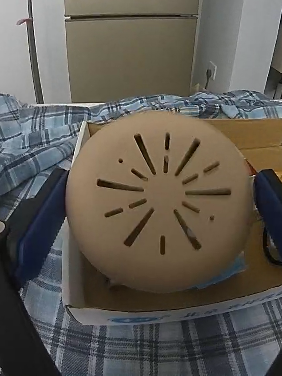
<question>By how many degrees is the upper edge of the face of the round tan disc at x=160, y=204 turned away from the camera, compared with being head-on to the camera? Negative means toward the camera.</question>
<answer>11</answer>
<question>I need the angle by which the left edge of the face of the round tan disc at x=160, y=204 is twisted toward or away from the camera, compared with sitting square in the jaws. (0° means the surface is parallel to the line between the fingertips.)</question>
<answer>2 deg toward</answer>
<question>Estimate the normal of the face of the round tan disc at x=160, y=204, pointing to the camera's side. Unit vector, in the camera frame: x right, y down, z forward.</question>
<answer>x=-0.03, y=-0.25, z=-0.97</answer>
